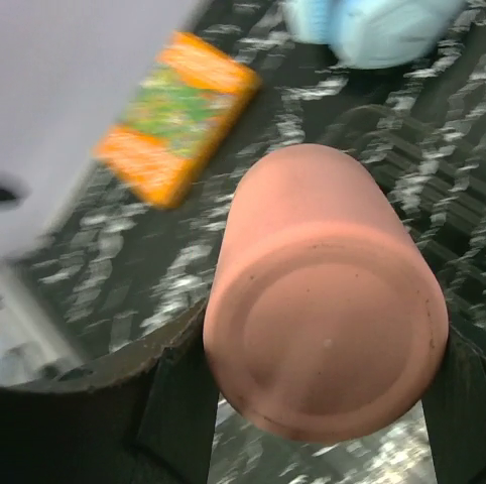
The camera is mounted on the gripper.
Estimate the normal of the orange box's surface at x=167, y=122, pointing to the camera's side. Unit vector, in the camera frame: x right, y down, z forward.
[-0.48, -0.14, -0.86]
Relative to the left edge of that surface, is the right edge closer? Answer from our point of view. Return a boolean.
True
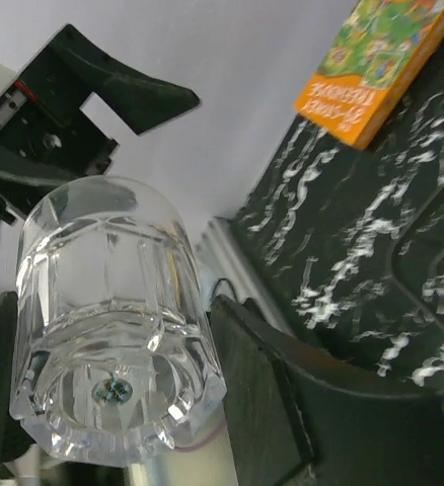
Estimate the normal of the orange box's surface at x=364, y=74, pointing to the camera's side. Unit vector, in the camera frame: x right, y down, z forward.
[-0.83, -0.17, -0.54]
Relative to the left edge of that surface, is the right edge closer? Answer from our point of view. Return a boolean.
True
